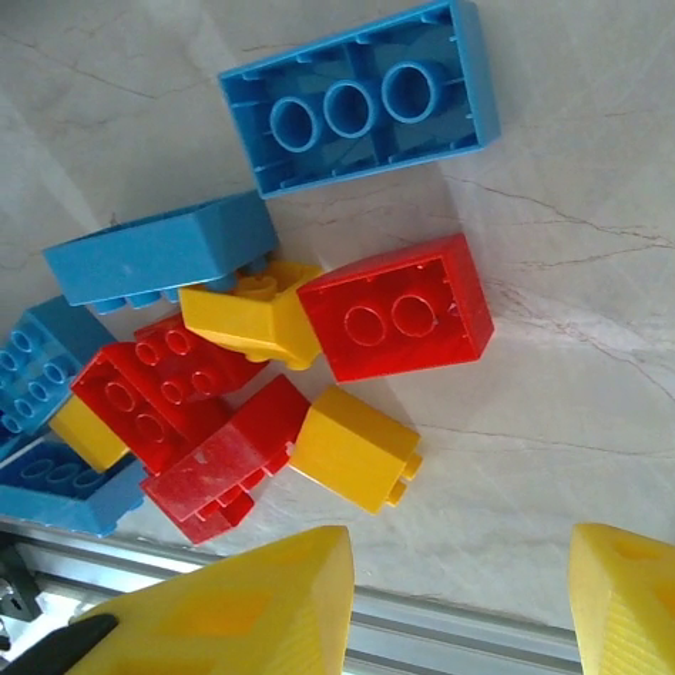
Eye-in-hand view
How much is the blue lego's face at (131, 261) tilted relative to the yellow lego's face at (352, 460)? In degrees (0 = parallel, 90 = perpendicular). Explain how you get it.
Normal (right, down, forward): [-0.46, 0.41, -0.79]
Other normal: [-0.43, 0.43, -0.79]
Result: 2°
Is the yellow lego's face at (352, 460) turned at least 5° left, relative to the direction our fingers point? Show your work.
Normal (right, down, forward): [-0.43, 0.43, -0.79]
Fingers: [0.18, -0.43, 0.88]
Result: yes
